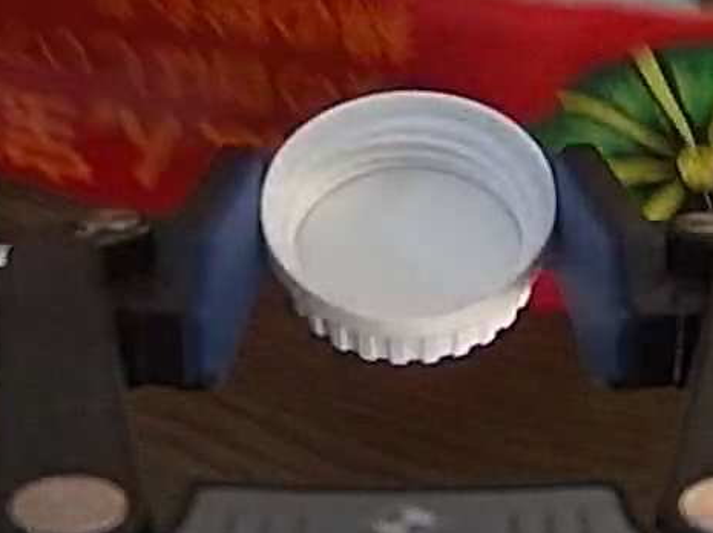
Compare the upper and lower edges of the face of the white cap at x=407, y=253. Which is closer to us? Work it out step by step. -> Normal (right, down, forward): x=-0.13, y=-0.66, z=-0.74
Result: Lower.
